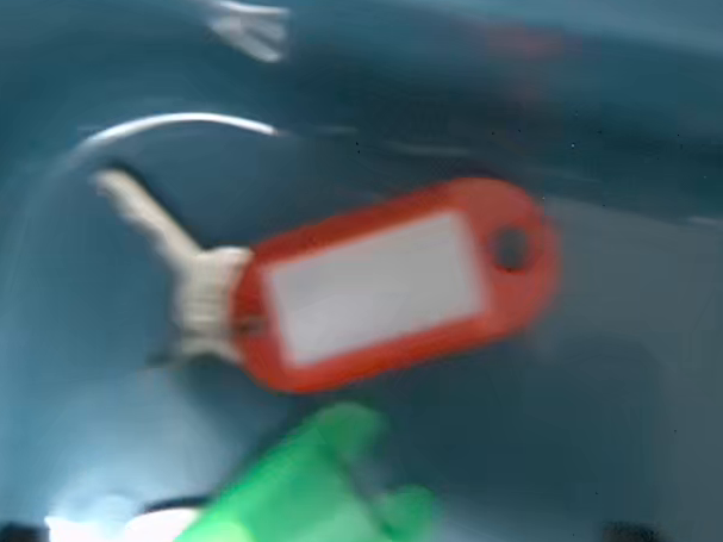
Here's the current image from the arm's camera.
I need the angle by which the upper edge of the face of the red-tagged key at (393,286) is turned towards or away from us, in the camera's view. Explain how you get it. Normal (right, down, forward): [0.01, 0.10, -0.99]
Result: 7° towards us.
